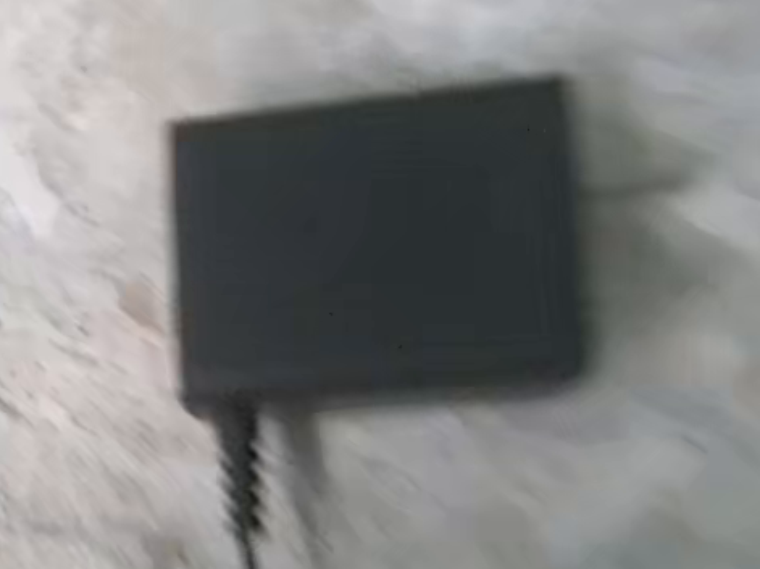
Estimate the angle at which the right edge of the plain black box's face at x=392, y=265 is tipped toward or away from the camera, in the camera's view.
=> 3 degrees away from the camera
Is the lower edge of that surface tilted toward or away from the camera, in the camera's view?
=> toward the camera
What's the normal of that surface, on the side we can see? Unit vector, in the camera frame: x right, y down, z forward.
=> [0.03, -0.18, -0.98]
